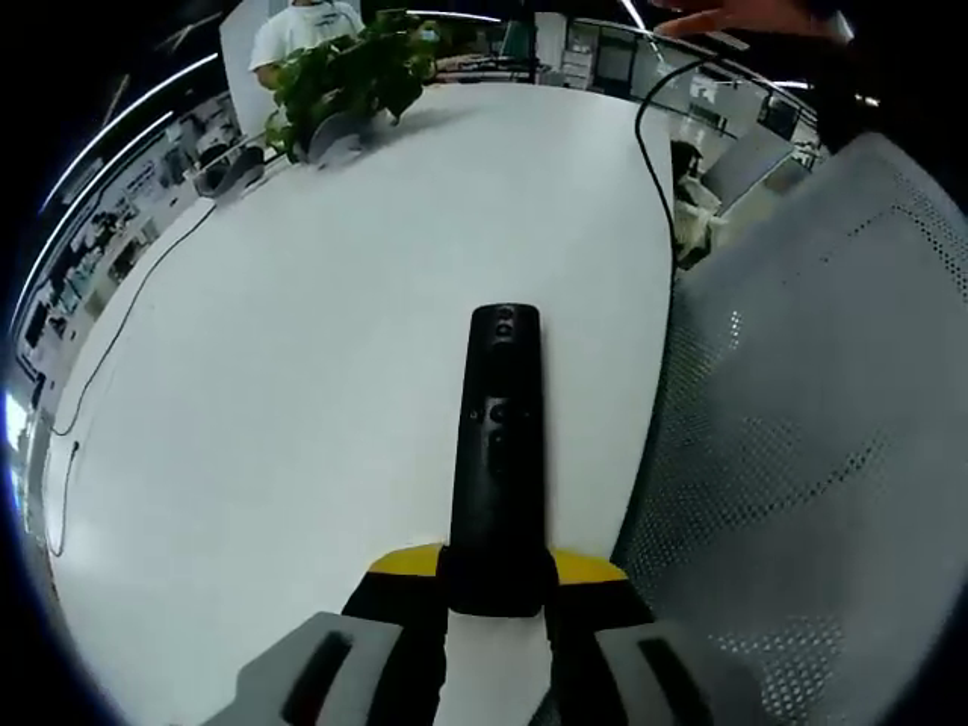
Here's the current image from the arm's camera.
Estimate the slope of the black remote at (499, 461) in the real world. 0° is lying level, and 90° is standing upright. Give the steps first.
Ends: upper (502, 304); lower (496, 616)
Axis, lower to upper (right, down, forward): (0.04, -0.87, 0.49)
Up: (-0.05, -0.55, -0.83)
Result: 4°.

